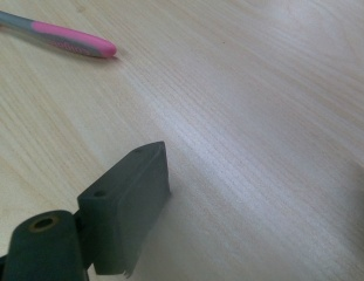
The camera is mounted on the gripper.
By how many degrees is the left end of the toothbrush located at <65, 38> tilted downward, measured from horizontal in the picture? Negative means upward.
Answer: -17
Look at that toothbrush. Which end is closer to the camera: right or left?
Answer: Right
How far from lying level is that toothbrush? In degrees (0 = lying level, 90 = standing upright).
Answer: 0°
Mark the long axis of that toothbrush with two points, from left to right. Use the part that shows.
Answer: <0, 18> and <115, 53>
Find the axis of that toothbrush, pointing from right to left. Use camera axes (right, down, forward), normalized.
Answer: [-0.86, -0.32, 0.40]
